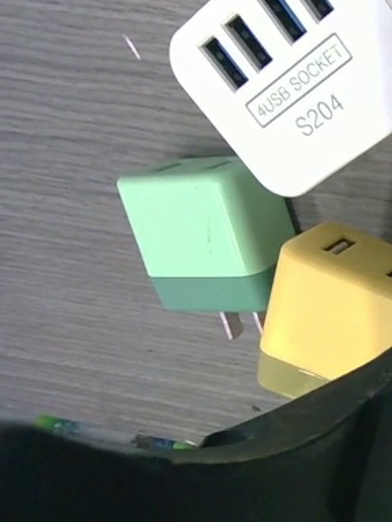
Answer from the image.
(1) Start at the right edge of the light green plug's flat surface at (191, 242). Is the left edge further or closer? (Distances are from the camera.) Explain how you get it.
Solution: Normal (right, down, forward): x=-0.60, y=0.38, z=-0.70
Result: Further
